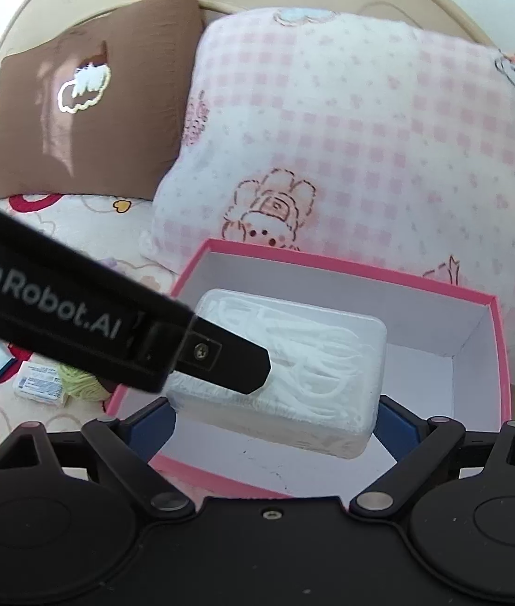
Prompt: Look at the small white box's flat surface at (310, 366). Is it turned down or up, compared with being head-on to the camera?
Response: up

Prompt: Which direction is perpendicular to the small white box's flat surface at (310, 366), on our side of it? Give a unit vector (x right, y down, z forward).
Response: (-0.13, -0.62, -0.78)

